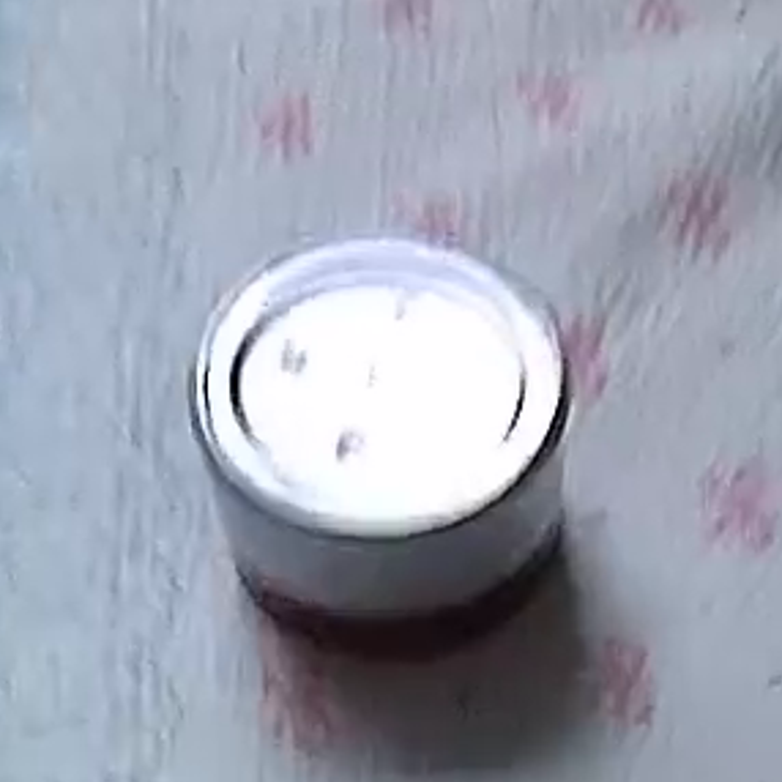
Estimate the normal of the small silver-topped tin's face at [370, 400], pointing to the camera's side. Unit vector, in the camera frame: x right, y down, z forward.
[-0.05, -0.56, -0.83]

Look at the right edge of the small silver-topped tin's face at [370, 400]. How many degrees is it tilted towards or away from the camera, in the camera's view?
Towards the camera by 4°.

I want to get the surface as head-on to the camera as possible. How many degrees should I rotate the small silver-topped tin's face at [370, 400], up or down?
Turn it down by 34°.

